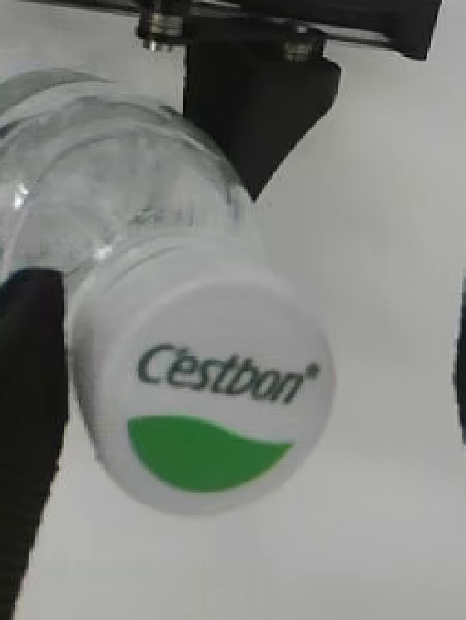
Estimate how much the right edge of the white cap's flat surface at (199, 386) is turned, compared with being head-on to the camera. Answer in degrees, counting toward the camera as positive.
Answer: -14
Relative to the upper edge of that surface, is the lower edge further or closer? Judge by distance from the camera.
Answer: further
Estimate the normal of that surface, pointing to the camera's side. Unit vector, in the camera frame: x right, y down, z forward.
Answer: x=0.26, y=0.25, z=-0.93
